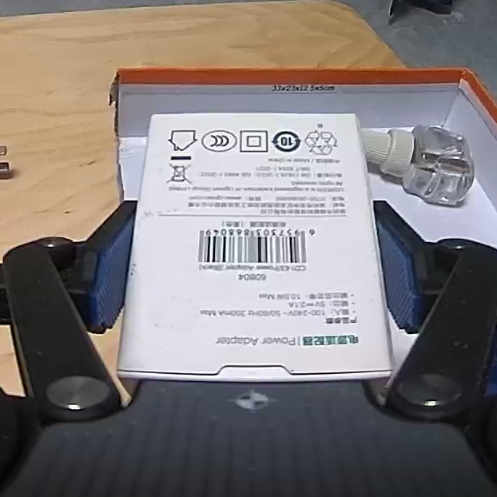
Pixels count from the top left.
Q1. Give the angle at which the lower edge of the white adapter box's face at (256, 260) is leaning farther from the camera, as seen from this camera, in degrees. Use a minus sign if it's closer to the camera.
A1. -29

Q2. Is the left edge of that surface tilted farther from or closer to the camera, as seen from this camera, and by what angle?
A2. 2 degrees closer

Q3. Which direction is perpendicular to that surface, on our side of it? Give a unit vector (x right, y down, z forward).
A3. [0.01, -0.50, -0.87]

